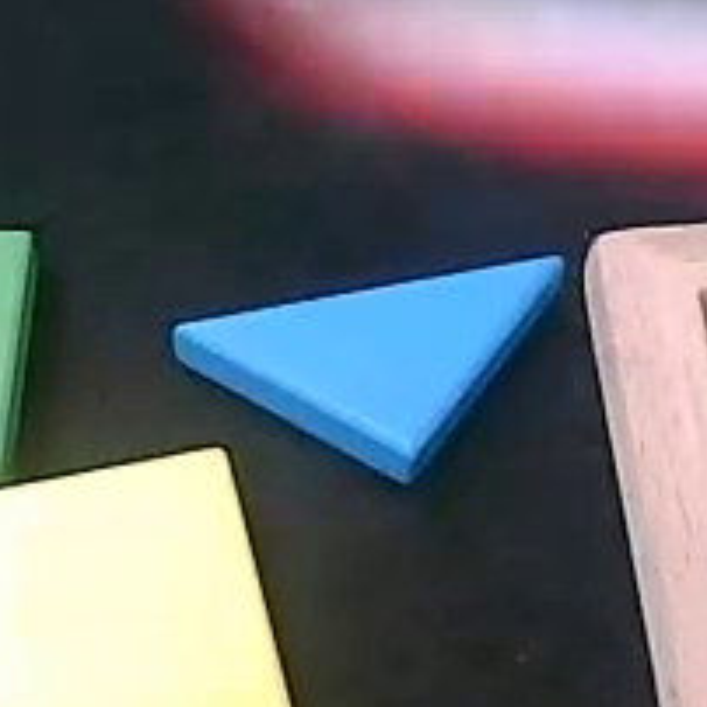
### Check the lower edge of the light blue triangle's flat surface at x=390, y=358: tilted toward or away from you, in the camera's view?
toward me

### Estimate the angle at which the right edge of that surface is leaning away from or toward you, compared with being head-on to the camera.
away from me by 4 degrees

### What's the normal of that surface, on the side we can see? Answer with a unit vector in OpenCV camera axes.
[0.03, -0.61, -0.79]

